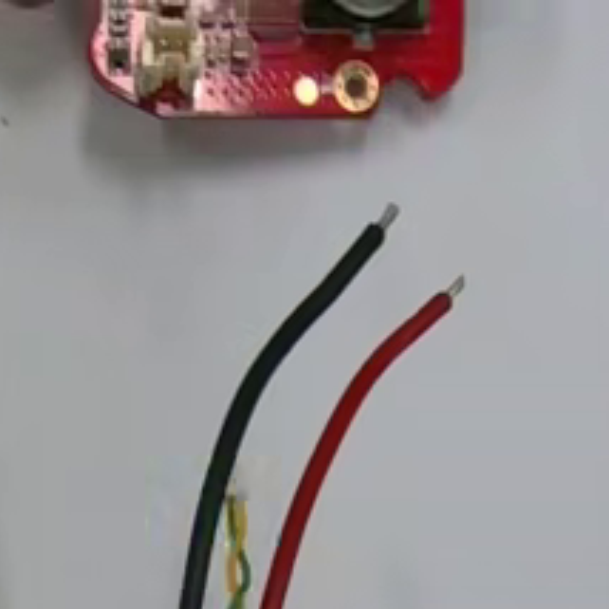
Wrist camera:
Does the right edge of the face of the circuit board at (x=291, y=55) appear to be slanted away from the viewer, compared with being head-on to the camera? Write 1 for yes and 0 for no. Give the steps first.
Normal (right, down, forward): [0.20, -0.10, -0.97]
Result: 1
